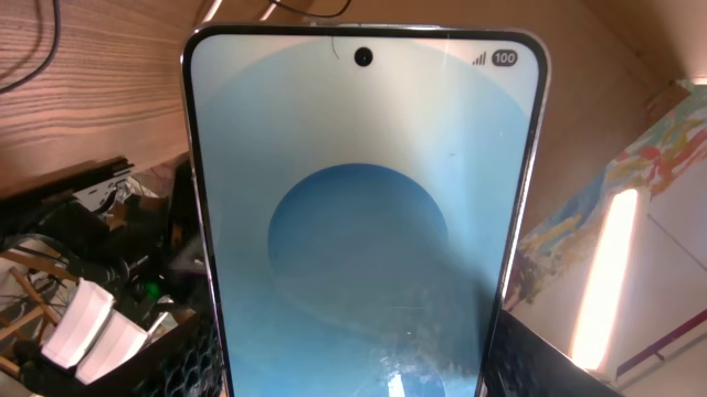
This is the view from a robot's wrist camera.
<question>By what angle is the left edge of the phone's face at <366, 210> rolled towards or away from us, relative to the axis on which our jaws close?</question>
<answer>1 degree away</answer>
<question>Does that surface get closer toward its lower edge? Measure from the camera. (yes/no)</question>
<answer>no</answer>
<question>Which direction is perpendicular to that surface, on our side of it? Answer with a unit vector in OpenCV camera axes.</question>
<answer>(-0.02, 0.33, -0.94)</answer>
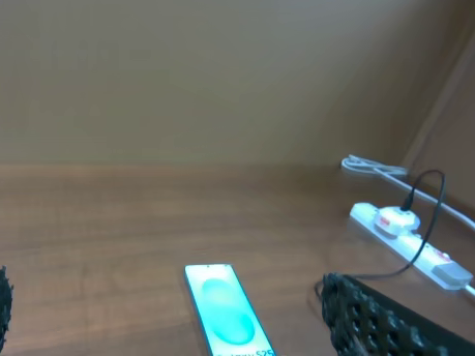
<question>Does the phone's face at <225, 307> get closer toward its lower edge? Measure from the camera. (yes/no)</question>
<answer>yes</answer>
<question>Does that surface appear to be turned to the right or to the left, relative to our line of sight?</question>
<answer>right</answer>
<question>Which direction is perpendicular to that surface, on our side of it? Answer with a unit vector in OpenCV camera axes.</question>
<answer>(0.23, -0.87, -0.42)</answer>
